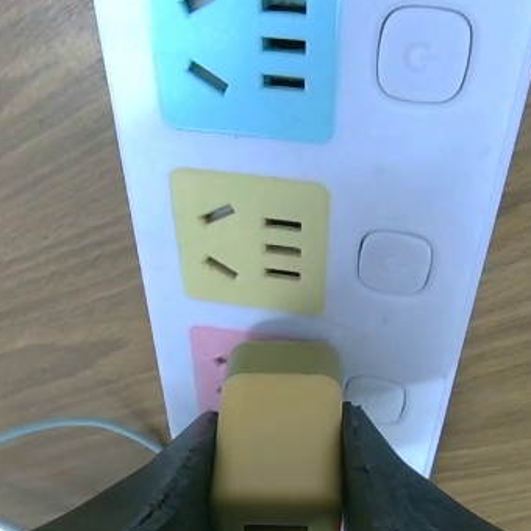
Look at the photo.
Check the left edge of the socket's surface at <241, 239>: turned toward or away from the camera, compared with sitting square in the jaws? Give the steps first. Normal (right, down, forward): [-0.22, 0.57, -0.79]
Line between the fingertips: [1.00, -0.02, -0.07]
Result: away from the camera
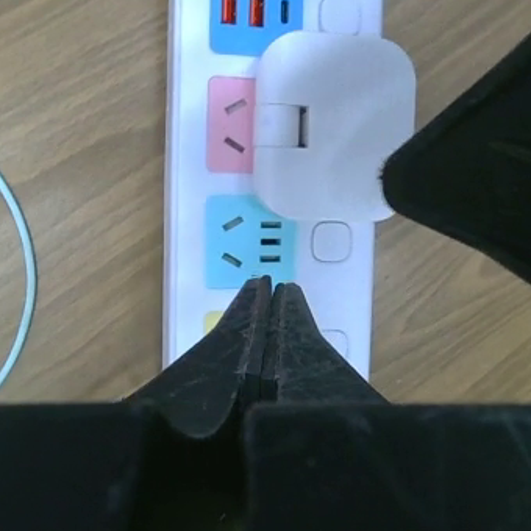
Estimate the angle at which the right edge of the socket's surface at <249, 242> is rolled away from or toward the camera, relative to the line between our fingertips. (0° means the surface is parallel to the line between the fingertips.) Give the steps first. Normal (right, down, forward): [0.23, 0.13, -0.96]
Line between the fingertips: [1.00, -0.01, -0.06]
Result: away from the camera by 16°
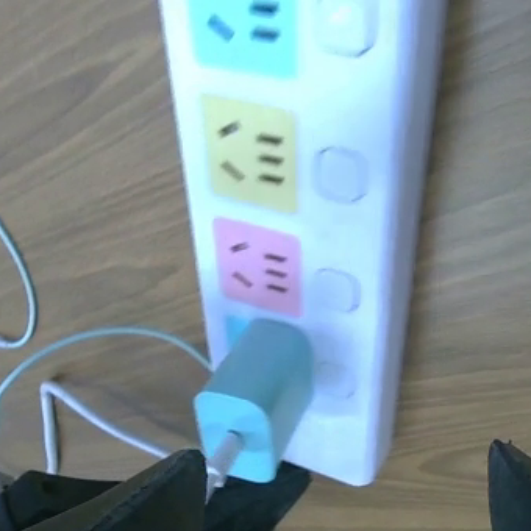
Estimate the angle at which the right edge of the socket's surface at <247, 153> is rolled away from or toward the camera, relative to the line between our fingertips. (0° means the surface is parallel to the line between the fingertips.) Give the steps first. Normal (right, down, forward): [-0.49, 0.48, -0.72]
Line between the fingertips: [0.99, -0.03, -0.16]
Result: toward the camera by 22°
